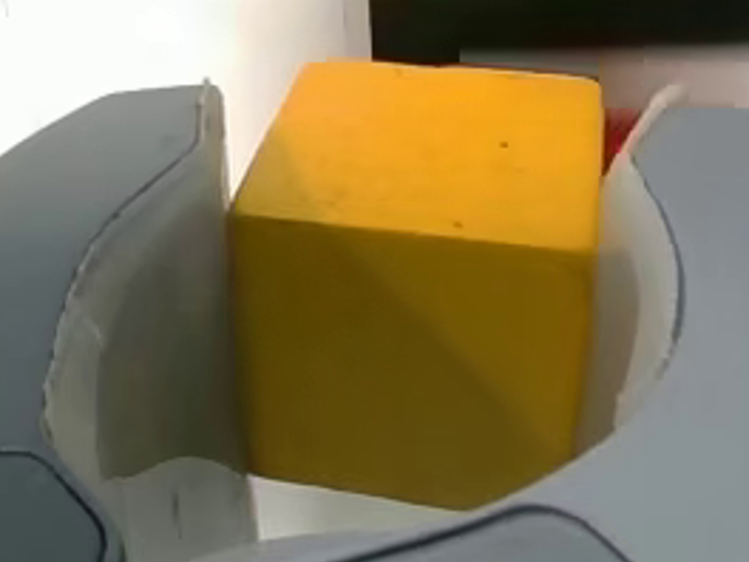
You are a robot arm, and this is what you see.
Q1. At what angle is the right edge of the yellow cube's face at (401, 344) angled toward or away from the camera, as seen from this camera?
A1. Toward the camera by 10 deg

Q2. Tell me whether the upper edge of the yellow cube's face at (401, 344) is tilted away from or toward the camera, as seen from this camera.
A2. Toward the camera

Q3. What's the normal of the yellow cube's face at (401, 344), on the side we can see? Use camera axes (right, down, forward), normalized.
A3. [-0.16, 0.49, -0.86]

